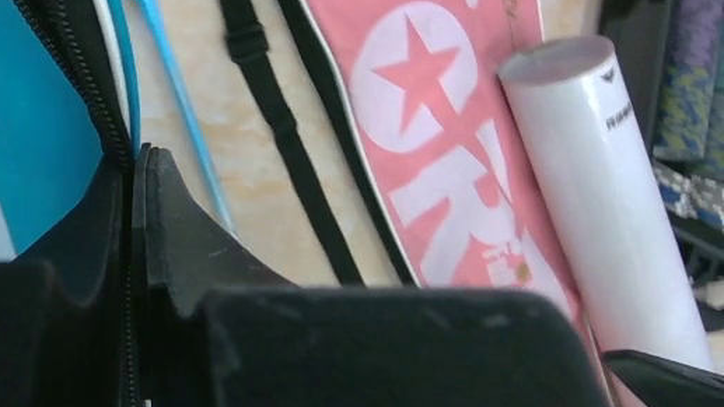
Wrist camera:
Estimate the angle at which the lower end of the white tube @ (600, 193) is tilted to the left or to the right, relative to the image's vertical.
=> 21° right
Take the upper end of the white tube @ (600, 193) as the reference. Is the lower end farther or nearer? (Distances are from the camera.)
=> farther
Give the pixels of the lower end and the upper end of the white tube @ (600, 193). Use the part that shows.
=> (667, 370) and (544, 43)
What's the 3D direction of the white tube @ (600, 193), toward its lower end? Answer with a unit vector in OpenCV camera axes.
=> (0.34, 0.79, 0.51)
